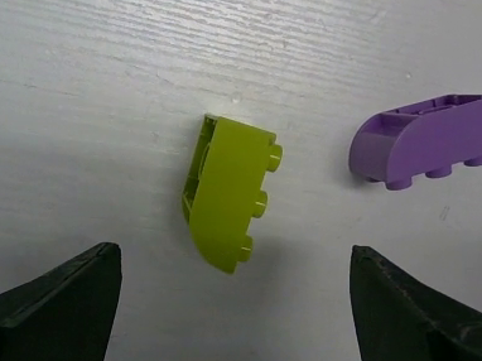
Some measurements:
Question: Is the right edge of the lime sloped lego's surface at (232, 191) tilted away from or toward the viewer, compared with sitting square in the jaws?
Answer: Away.

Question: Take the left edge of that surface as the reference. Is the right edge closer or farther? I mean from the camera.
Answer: Farther.

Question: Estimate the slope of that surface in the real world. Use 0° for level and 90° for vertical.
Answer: 2°.

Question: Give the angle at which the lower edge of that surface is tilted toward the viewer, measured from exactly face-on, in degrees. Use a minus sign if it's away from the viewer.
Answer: -10

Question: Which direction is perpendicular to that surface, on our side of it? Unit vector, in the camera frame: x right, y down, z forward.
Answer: [0.17, 0.16, -0.97]

